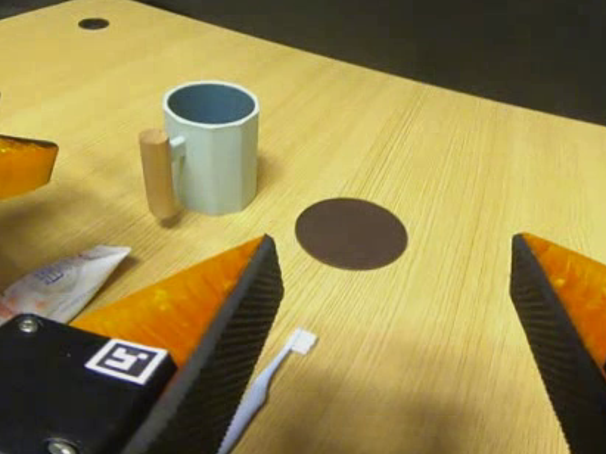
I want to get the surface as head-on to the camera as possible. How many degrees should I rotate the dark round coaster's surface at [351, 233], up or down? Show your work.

Normal (right, down, forward): x=0.07, y=-0.67, z=-0.74
Result: turn it down by 42 deg

